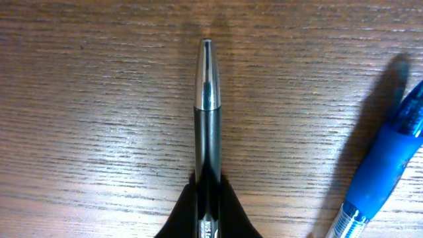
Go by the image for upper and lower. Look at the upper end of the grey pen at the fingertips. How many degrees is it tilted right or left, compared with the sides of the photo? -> Left by 1 deg.
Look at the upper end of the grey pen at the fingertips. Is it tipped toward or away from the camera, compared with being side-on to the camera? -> Toward the camera.
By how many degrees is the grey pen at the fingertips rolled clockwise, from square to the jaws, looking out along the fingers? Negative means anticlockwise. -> -1
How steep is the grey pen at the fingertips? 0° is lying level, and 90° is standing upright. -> 7 deg.
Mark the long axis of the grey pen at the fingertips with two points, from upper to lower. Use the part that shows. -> [206, 38] and [208, 237]
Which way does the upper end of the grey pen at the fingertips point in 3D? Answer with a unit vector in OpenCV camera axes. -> (0.00, -0.93, -0.38)
